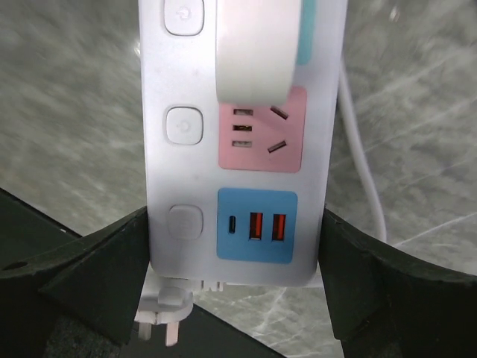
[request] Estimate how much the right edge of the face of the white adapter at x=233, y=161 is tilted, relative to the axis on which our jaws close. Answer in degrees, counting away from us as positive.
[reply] -4
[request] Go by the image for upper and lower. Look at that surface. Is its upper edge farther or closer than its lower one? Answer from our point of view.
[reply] Closer
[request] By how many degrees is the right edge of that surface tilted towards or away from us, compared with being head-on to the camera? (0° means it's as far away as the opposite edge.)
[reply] Towards by 7°
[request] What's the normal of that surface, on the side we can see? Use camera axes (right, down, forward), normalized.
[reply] x=-0.11, y=0.24, z=-0.96
